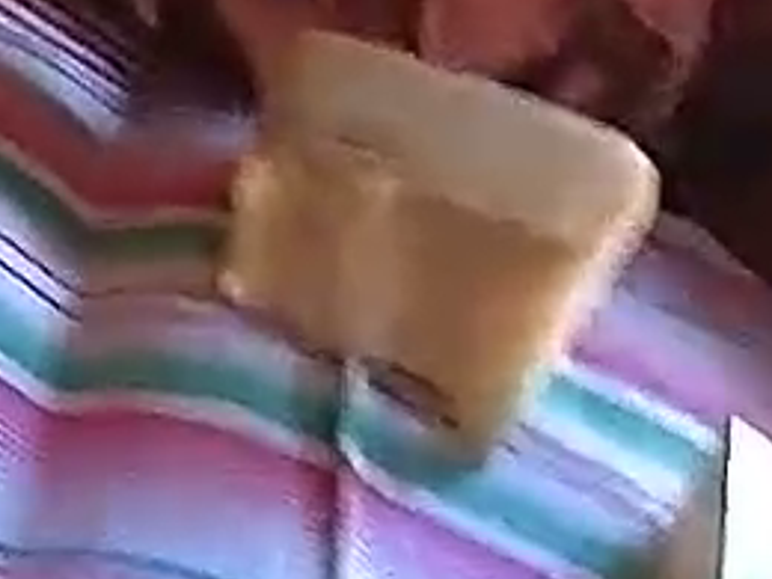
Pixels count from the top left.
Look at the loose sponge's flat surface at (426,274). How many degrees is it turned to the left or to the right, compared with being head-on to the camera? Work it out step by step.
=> Normal (right, down, forward): [-0.09, 0.48, -0.87]
Result: left by 4°
